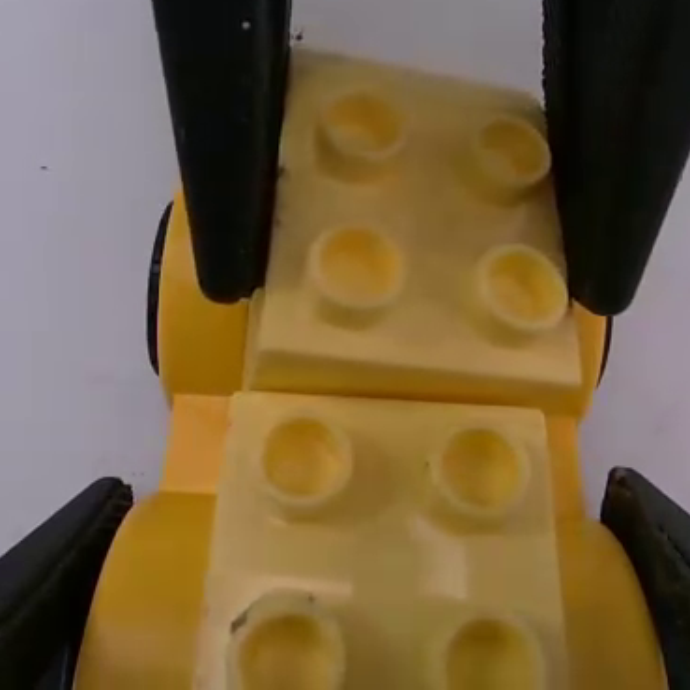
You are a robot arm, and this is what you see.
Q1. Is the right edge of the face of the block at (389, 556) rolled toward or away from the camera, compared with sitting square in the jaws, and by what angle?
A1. Away by 4°

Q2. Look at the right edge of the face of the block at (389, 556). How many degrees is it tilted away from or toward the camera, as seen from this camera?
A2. Away by 6°

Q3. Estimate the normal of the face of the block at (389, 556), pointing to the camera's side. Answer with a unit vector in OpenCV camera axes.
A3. [0.05, -0.36, -0.93]

